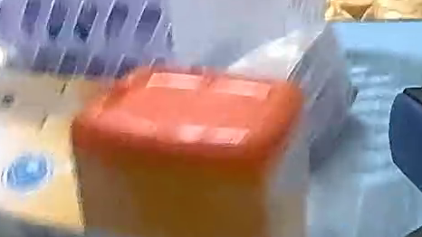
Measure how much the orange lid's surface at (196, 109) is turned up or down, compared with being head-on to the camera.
up by 58 degrees
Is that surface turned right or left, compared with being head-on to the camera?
left
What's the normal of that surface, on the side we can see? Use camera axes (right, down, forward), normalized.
(-0.11, -0.83, -0.54)
